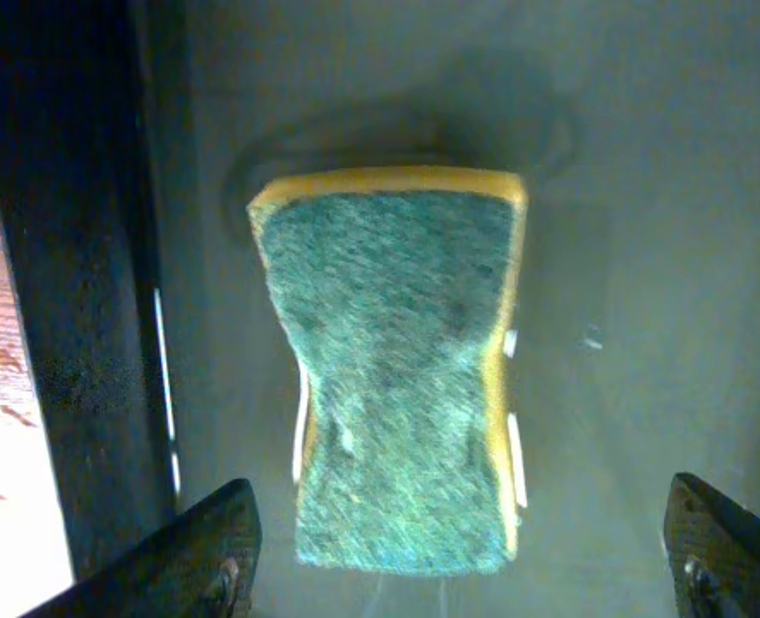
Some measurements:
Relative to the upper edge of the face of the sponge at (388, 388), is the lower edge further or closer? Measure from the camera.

further

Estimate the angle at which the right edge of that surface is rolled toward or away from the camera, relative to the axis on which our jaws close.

toward by 4°

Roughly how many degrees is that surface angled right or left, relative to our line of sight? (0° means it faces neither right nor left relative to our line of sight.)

left by 13°

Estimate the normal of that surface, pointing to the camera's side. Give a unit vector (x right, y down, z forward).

x=-0.21, y=0.34, z=-0.92

